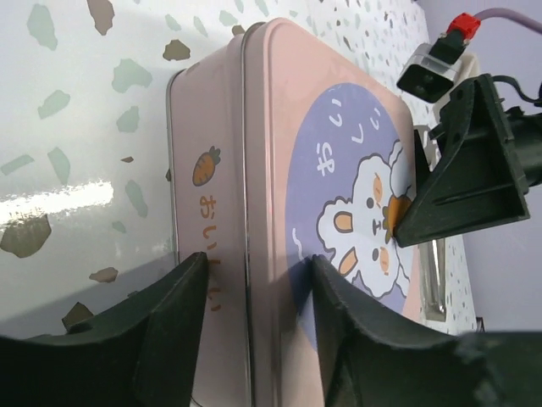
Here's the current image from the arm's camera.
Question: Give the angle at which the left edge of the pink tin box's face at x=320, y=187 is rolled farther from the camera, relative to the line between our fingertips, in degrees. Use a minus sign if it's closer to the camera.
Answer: -50

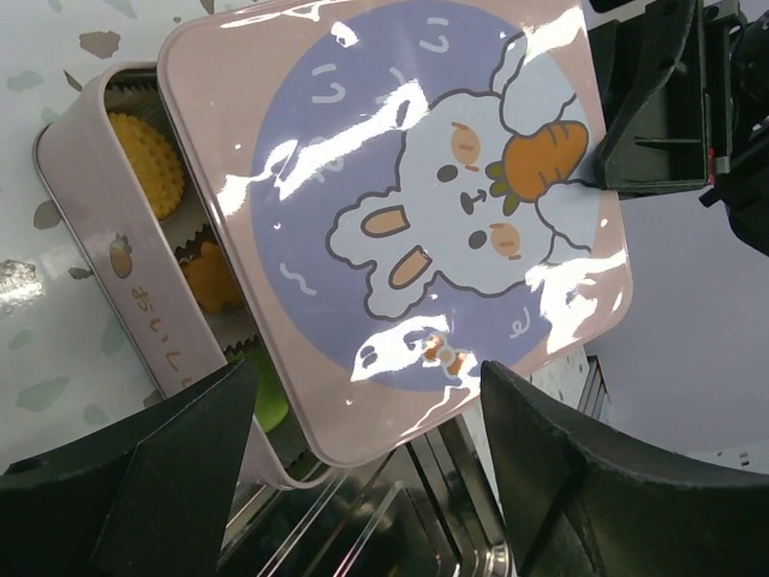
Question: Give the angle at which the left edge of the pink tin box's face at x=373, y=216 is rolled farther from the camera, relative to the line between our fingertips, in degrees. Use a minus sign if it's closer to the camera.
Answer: -21

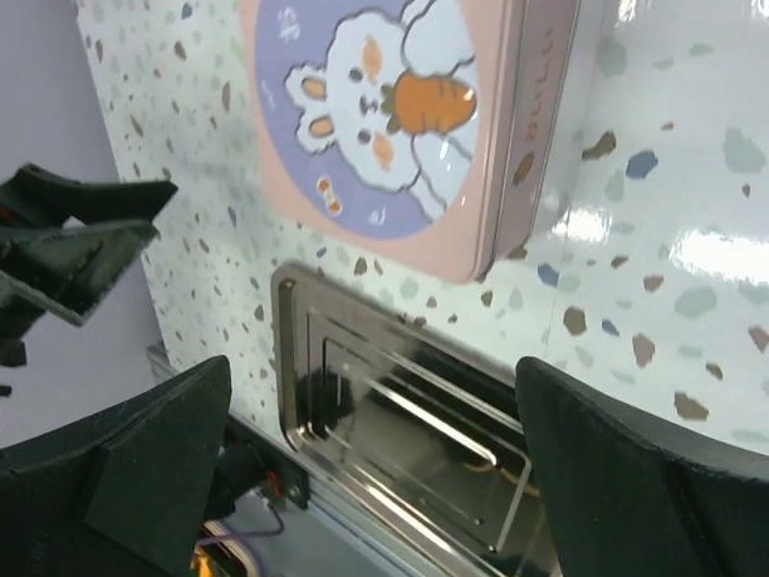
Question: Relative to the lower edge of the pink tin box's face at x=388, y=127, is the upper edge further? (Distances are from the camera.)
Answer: no

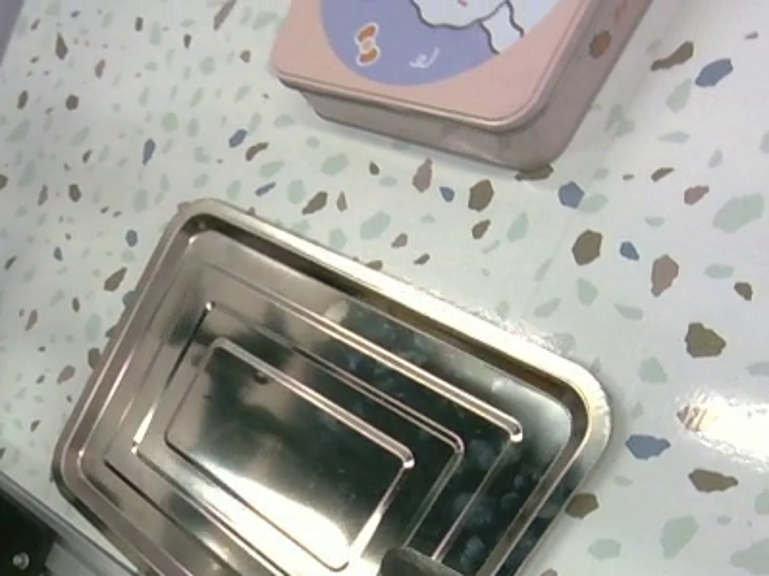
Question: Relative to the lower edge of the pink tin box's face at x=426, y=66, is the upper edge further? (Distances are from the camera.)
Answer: yes

